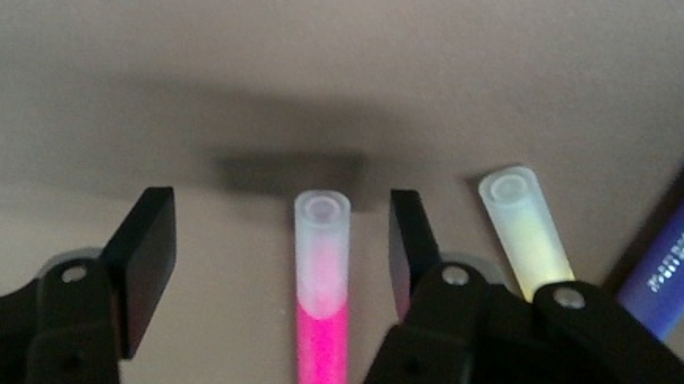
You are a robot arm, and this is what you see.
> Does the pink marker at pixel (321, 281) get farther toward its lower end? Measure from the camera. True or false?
true
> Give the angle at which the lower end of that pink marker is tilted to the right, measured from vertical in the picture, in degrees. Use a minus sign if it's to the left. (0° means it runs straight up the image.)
0
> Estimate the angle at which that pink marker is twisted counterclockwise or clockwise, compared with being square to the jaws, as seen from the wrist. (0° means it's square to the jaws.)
1 degree clockwise
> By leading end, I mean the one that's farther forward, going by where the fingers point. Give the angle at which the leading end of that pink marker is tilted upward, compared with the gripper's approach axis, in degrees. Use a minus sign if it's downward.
-72
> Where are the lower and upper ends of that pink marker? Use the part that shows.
(321, 383) and (321, 191)
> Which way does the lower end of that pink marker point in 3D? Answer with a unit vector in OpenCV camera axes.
x=-0.02, y=0.78, z=0.63
